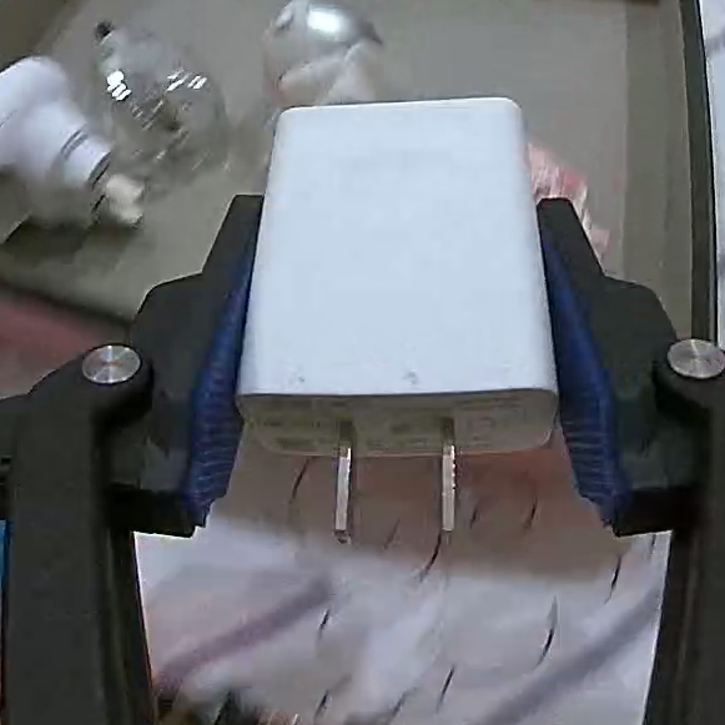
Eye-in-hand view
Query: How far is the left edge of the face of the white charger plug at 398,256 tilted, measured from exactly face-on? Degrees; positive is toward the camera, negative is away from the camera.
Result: -3
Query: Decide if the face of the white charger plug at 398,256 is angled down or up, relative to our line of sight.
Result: up
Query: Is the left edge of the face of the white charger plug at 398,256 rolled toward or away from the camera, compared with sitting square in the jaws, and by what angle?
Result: 3° away
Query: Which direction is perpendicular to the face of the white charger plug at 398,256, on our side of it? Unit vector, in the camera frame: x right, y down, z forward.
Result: [-0.08, -0.48, -0.87]
